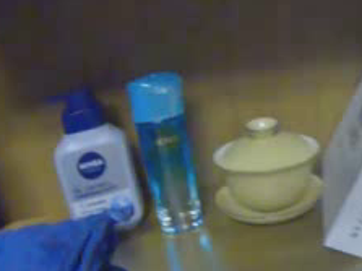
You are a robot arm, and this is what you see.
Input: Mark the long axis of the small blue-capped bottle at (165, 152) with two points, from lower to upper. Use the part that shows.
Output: (185, 231) and (151, 73)
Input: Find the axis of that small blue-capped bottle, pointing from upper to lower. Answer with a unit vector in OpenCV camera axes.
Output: (0.18, 0.92, 0.34)
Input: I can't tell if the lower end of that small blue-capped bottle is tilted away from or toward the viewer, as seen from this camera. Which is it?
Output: Away.
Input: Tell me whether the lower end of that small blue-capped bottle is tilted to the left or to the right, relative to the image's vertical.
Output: Right.
